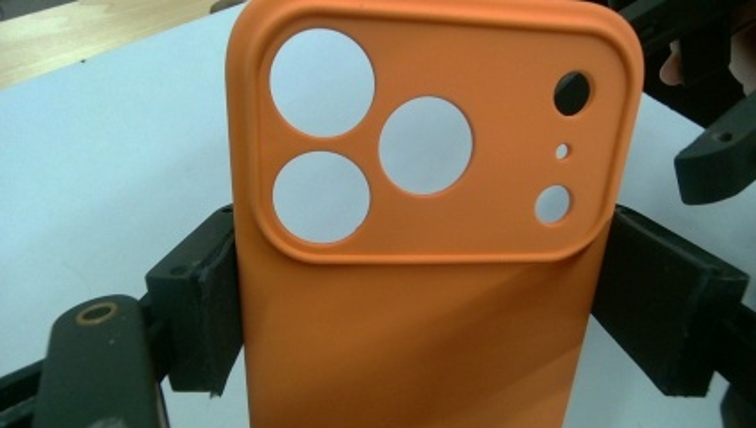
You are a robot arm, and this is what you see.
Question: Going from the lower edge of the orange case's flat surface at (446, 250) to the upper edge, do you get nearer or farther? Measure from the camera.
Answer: Nearer.

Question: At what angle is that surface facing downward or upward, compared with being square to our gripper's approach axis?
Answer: 1° down.

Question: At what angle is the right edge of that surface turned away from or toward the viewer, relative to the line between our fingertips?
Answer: 6° away.

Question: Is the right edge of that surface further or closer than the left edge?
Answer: Further.

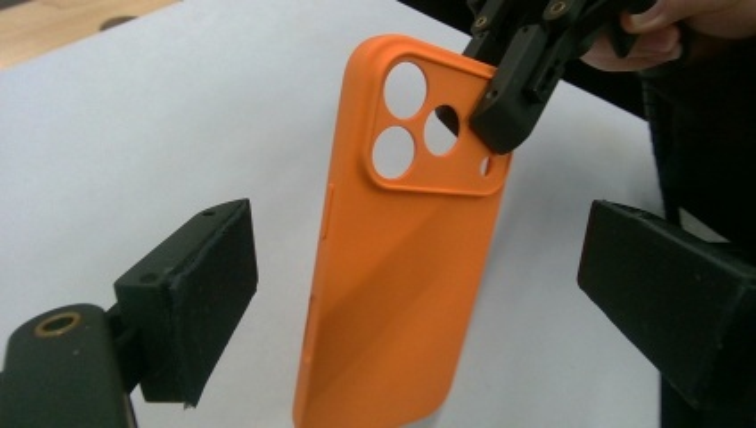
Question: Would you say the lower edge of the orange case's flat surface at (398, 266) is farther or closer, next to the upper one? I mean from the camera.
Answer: Farther.

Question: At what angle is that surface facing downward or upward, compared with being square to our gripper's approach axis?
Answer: 4° down.

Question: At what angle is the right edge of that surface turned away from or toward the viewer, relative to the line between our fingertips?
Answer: 27° away.

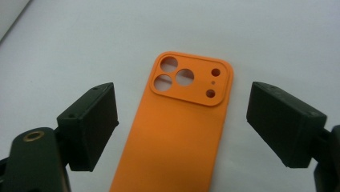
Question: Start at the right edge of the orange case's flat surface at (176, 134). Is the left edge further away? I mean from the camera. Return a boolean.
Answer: True

